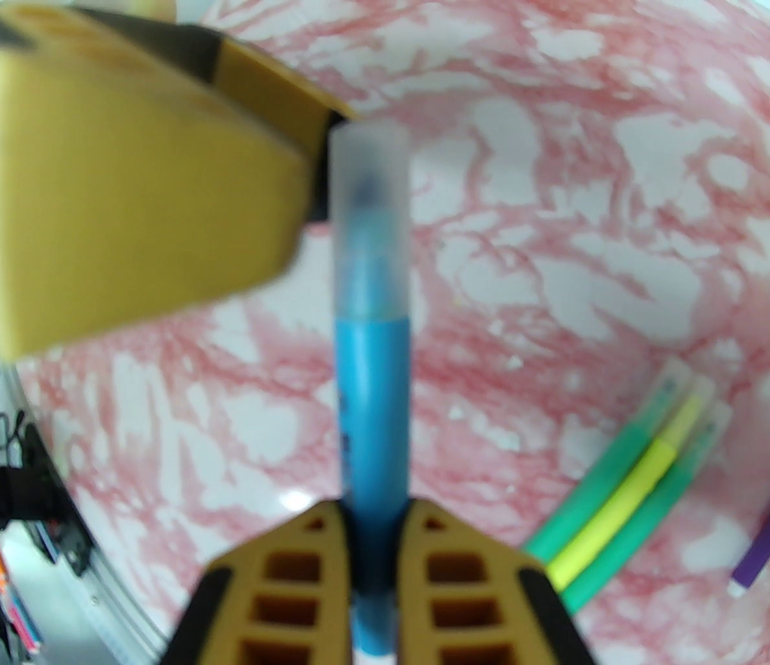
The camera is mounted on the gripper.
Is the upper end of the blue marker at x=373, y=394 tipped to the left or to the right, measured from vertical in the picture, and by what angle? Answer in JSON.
{"direction": "none", "degrees": 0}
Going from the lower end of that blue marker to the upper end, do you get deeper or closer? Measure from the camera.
closer
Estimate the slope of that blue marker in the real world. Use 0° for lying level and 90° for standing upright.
20°
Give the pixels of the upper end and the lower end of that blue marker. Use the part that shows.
x=371, y=122 and x=376, y=655
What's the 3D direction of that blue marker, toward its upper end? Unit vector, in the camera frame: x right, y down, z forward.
[0.00, -0.99, -0.16]
